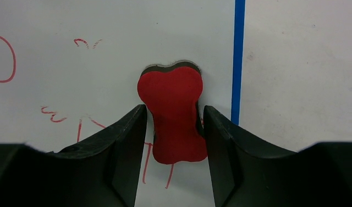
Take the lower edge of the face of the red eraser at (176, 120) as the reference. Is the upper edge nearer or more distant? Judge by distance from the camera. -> nearer
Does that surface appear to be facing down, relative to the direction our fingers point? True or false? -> false
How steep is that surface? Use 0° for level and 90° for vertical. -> 33 degrees
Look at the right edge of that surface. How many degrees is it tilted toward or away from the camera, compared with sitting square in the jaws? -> 2 degrees toward
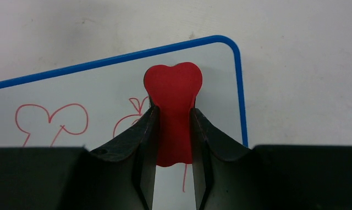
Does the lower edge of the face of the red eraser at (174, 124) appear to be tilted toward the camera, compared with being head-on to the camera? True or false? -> false
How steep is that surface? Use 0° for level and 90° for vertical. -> 20 degrees
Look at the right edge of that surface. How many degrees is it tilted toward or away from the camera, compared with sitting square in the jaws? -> 1 degree away
